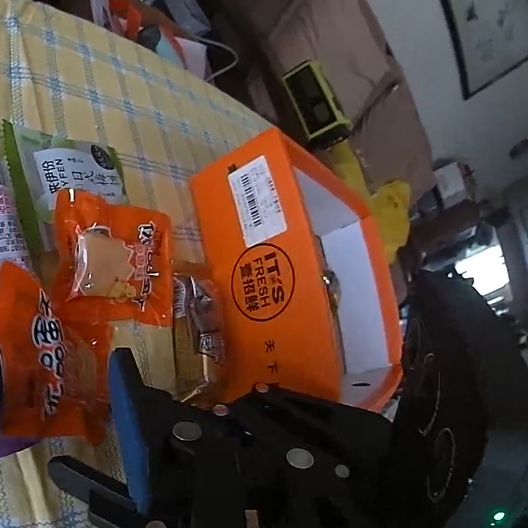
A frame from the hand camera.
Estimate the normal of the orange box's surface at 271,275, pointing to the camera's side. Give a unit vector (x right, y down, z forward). x=-0.49, y=-0.10, z=-0.87
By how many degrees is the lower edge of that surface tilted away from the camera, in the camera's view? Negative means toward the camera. -5
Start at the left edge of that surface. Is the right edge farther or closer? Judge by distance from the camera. Closer.
